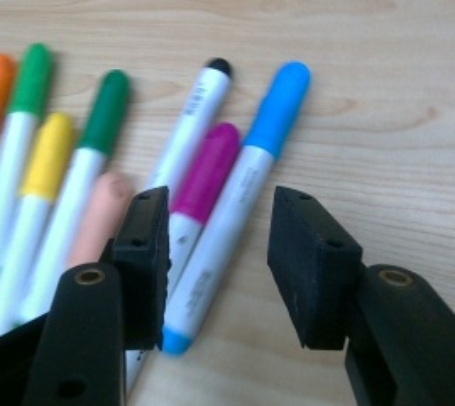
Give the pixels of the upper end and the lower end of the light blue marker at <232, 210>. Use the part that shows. <300, 62> and <166, 352>
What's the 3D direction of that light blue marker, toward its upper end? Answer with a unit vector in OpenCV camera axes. (0.41, -0.88, 0.25)
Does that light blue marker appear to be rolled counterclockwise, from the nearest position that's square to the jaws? No
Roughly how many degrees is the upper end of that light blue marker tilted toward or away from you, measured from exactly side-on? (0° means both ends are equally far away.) 16 deg away
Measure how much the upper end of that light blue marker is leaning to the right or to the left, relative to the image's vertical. 25 deg right
